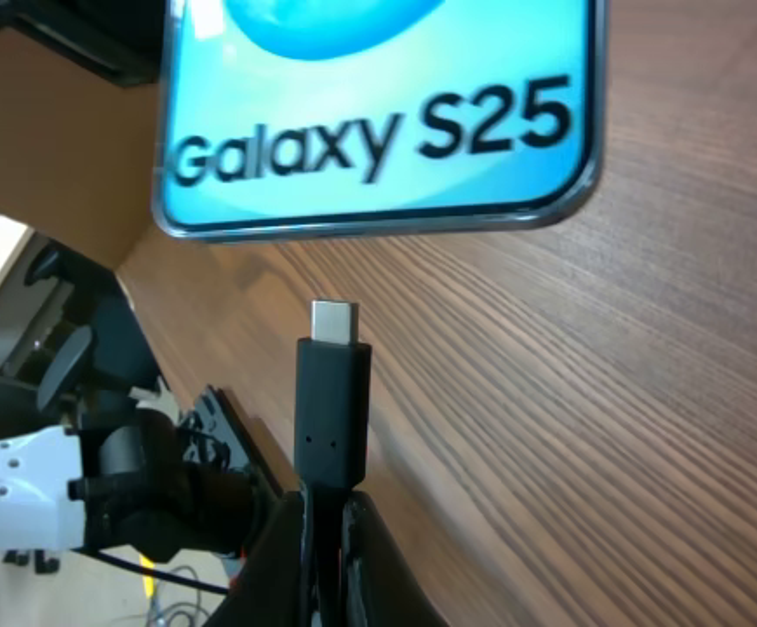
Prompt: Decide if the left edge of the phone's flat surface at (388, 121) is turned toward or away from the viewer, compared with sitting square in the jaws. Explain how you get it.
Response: Normal (right, down, forward): (-0.39, -0.06, -0.92)
Line between the fingertips: (1.00, 0.01, 0.08)
Result: away

